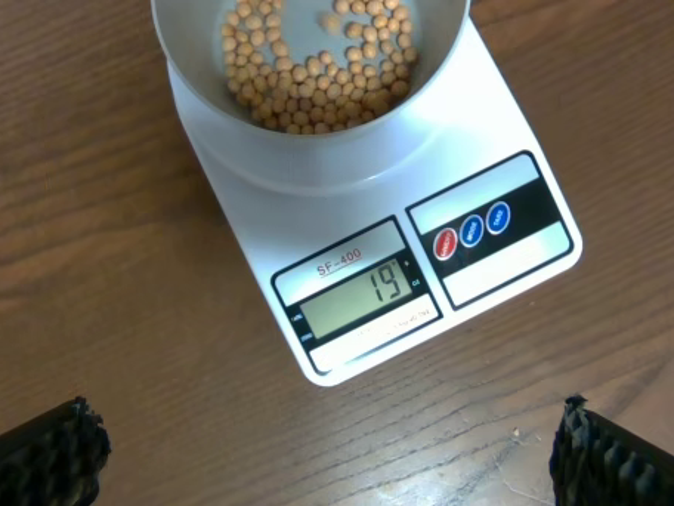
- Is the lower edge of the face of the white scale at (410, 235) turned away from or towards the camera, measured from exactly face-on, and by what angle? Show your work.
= Normal (right, down, forward): [0.02, -0.03, -1.00]
Result: 4° towards
